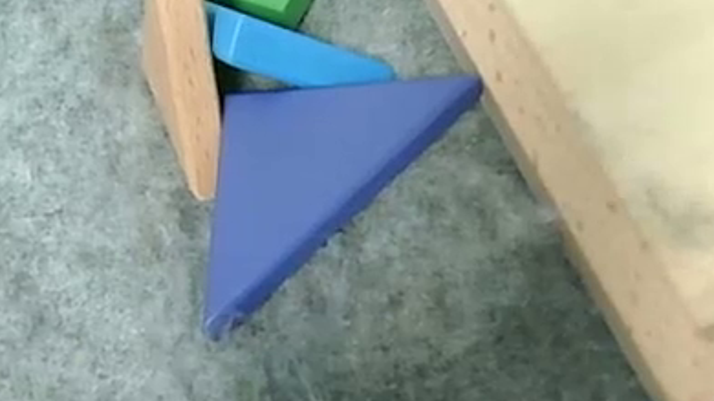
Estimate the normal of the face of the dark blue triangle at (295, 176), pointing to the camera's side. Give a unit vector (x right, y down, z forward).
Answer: (-0.05, -0.41, -0.91)
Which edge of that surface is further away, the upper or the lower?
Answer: The upper edge.
